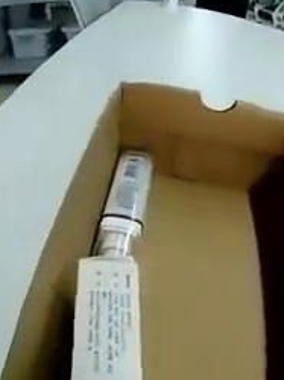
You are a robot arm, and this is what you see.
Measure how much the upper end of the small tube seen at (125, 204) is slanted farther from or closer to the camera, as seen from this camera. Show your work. Ends: upper (139, 151); lower (112, 258)
Axis, lower to upper (right, down, forward): x=0.15, y=-0.68, z=0.71
Result: farther from the camera by 44°
